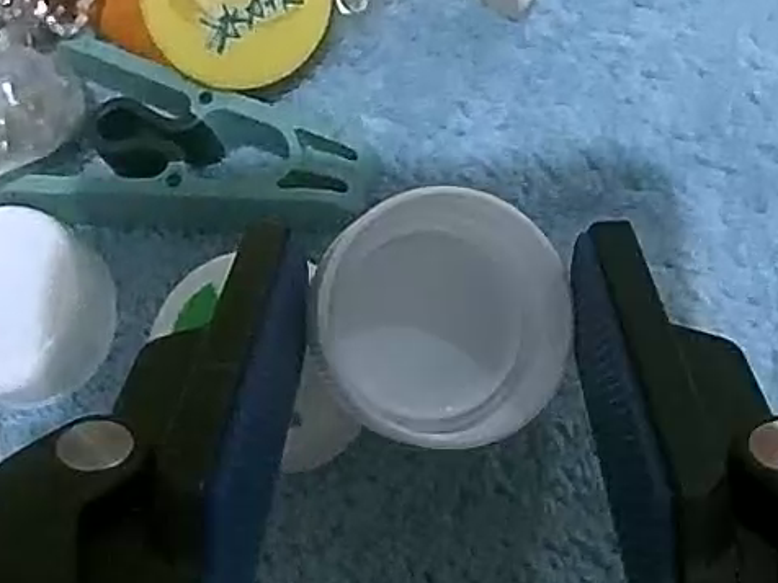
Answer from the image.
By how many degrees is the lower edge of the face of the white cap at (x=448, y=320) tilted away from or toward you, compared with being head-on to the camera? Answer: 4° toward me
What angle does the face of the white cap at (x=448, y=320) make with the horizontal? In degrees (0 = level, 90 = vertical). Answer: 19°
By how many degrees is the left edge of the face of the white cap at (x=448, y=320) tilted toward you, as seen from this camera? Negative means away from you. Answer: 7
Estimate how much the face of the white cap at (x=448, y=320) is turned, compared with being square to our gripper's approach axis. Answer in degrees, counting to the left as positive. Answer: -8
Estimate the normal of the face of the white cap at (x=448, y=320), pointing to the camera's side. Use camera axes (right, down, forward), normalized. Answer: (0.07, -0.10, -0.99)
